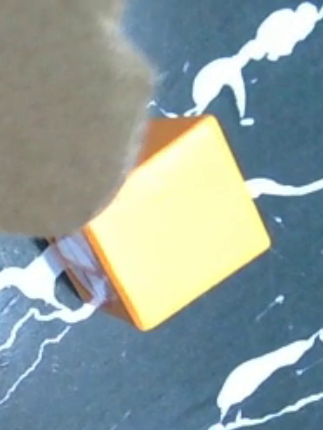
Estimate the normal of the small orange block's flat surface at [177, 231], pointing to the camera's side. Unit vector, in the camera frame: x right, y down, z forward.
(0.47, 0.12, -0.87)
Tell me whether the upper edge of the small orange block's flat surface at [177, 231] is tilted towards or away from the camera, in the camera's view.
towards the camera
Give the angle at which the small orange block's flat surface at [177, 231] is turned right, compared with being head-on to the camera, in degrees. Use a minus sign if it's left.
30
